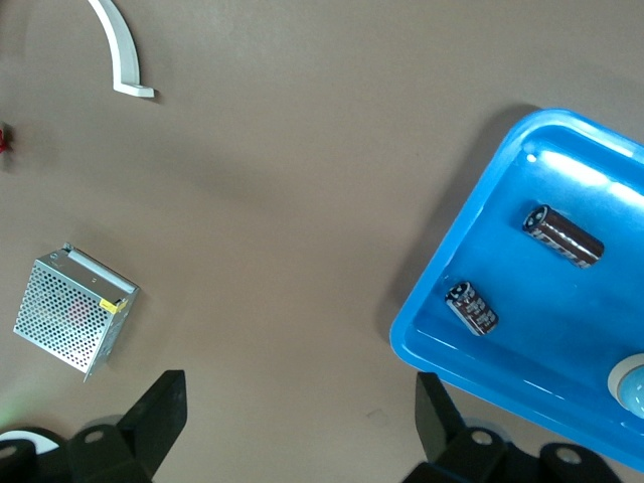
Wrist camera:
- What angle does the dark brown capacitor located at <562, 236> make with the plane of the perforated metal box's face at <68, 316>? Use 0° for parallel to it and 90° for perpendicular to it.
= 1°
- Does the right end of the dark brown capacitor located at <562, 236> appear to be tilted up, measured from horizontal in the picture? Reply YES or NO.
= NO
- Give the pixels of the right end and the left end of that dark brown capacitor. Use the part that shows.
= <598, 260> and <529, 214>
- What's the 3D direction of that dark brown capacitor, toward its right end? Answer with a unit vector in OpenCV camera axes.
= [0.84, 0.54, 0.01]
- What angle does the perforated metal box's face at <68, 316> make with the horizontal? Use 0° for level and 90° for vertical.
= 0°
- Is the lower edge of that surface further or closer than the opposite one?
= further
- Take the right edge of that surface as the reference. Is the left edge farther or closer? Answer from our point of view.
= farther
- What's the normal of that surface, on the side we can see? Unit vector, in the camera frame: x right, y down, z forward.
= [-0.15, 0.31, -0.94]
